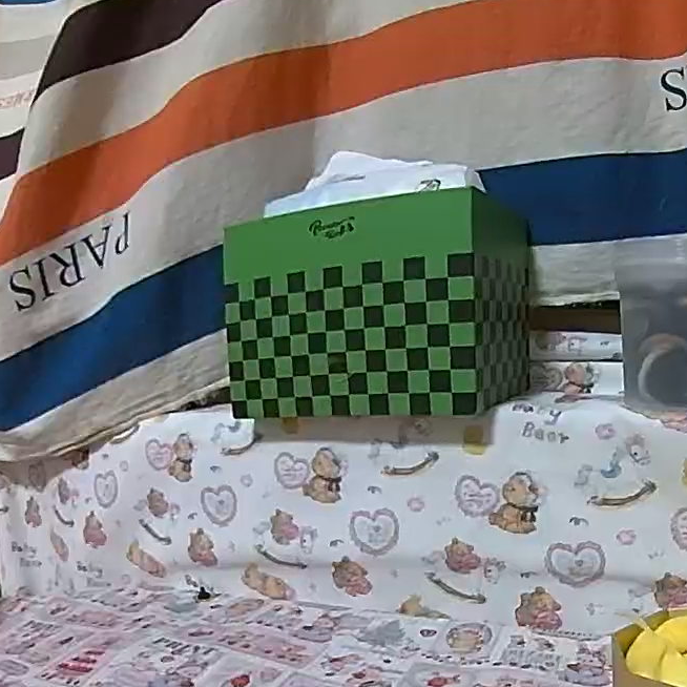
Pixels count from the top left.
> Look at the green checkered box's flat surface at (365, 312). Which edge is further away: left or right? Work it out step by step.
Normal (right, down, forward): [-0.49, 0.06, -0.87]
Result: the left edge
